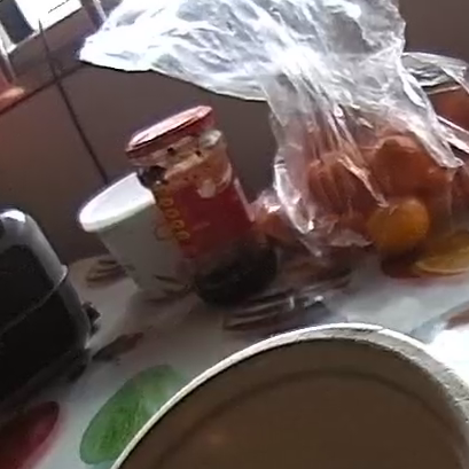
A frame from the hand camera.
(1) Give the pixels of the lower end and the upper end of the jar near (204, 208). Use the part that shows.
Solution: (250, 297) and (160, 119)
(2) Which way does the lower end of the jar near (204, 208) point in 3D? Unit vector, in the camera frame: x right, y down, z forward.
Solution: (0.43, 0.84, 0.33)
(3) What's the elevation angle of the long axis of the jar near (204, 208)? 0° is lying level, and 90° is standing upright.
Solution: 88 deg
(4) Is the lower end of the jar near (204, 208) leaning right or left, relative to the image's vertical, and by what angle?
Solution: right by 27 deg
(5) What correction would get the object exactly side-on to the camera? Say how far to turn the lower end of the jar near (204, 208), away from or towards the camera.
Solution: turn it towards the camera by 17 deg
